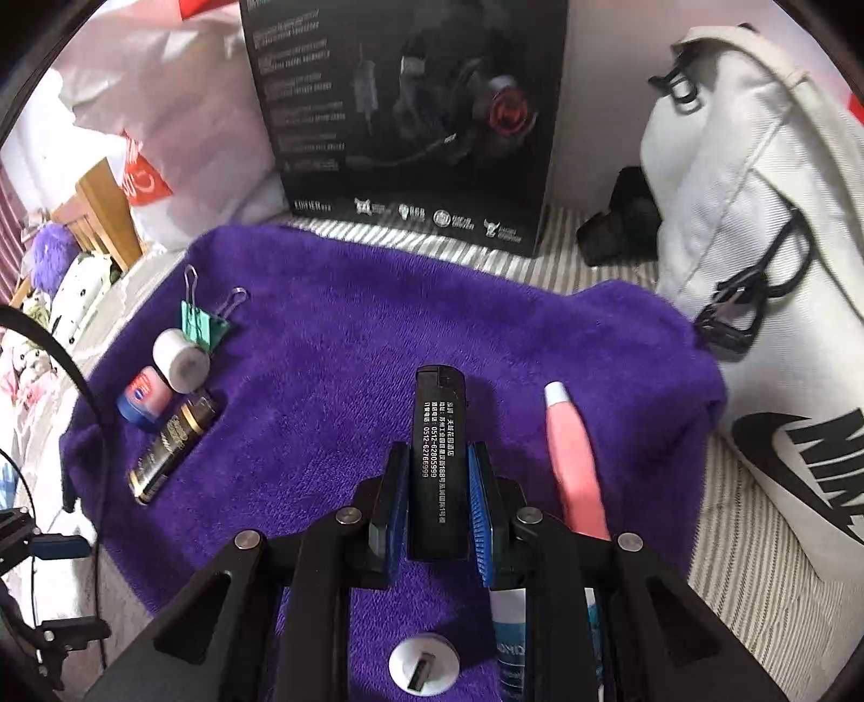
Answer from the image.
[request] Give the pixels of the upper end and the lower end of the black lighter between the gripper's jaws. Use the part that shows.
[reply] (440, 365) and (436, 561)
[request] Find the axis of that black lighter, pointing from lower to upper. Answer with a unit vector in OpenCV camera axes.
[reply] x=0.03, y=-0.84, z=0.54
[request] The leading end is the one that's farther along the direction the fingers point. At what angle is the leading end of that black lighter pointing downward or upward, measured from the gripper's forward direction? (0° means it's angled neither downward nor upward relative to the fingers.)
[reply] 45° upward
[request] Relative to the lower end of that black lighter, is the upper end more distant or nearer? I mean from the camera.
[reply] more distant
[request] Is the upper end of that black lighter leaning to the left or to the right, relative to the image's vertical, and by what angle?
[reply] 1° to the right
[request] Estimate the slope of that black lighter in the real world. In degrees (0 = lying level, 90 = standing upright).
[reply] 2°
